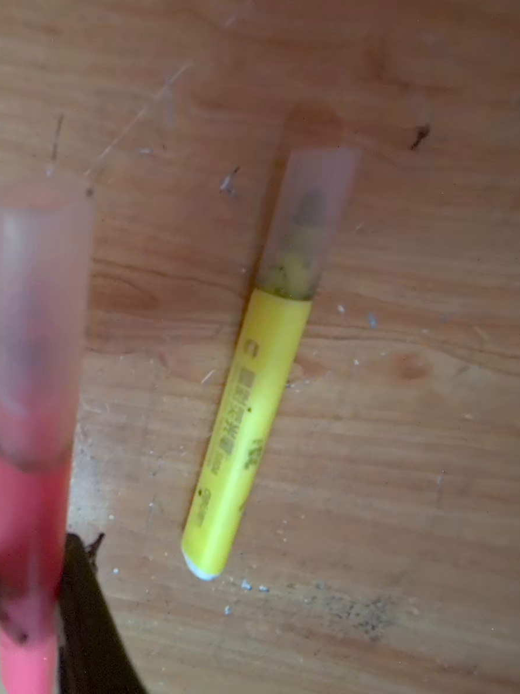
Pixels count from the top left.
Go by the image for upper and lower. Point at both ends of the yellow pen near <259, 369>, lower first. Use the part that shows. <197, 576> and <326, 147>
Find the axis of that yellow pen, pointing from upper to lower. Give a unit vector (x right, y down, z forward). (-0.26, 0.93, 0.28)
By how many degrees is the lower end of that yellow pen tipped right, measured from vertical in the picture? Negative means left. -17
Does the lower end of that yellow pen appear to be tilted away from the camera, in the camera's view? Yes
